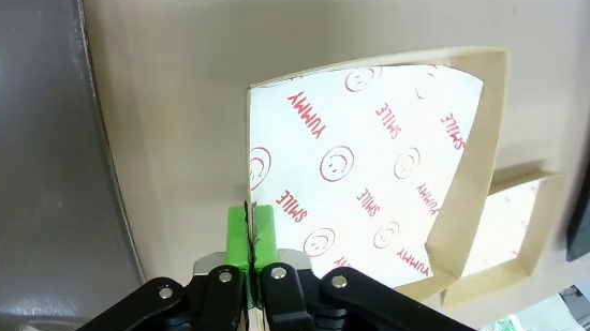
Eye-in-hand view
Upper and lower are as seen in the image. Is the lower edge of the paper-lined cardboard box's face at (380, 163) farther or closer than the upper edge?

Farther.

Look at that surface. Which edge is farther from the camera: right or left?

Right.

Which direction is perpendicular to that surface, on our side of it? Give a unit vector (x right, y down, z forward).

(0.34, 0.46, -0.82)

